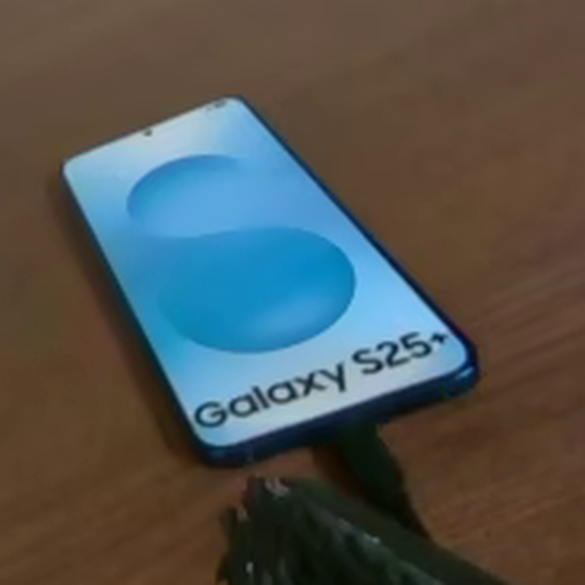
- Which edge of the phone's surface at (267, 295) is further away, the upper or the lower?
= Upper
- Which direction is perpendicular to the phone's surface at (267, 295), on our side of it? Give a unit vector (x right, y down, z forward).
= (-0.16, -0.71, -0.69)
